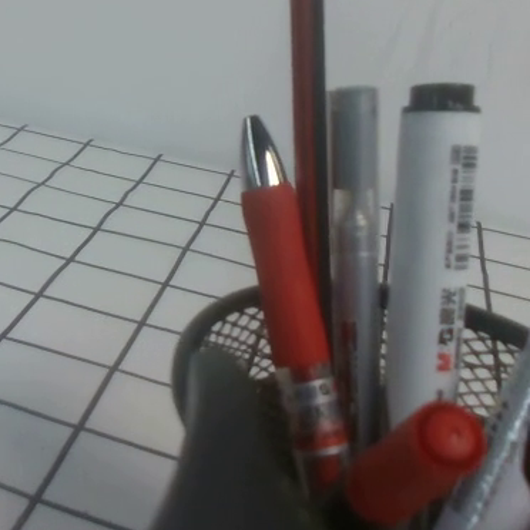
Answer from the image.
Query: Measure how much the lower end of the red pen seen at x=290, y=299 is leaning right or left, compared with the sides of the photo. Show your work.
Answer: Ends: lower x=330, y=492; upper x=254, y=116
Result: 11° right
